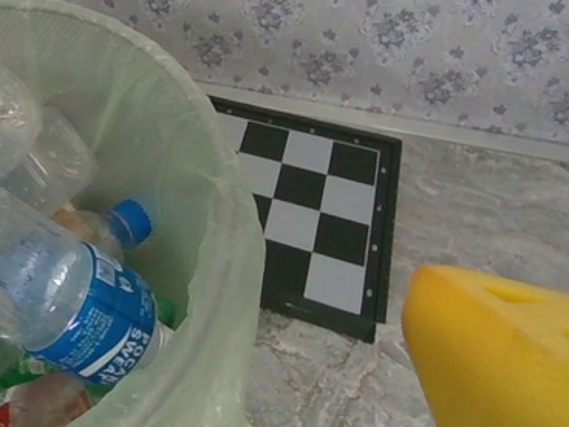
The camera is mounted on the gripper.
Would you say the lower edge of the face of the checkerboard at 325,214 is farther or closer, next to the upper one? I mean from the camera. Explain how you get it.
Normal (right, down, forward): x=0.14, y=-0.52, z=-0.84
Result: closer

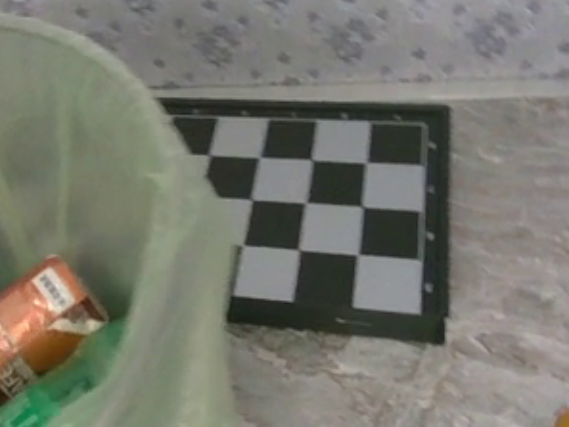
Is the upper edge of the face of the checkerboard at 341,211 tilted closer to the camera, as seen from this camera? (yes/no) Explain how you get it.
Normal (right, down, forward): x=-0.09, y=-0.56, z=-0.82
Result: no

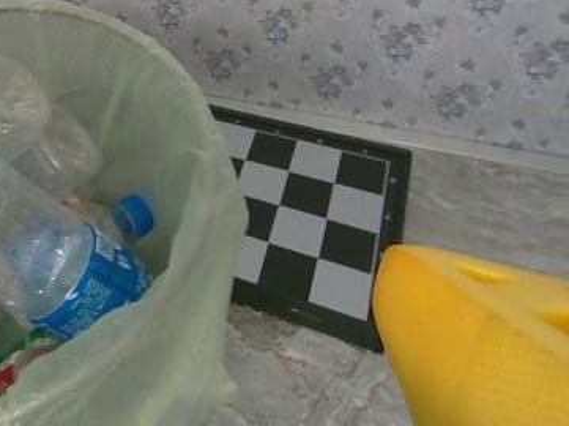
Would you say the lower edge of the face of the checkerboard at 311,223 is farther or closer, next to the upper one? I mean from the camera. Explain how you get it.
Normal (right, down, forward): x=0.10, y=-0.57, z=-0.81
Result: closer

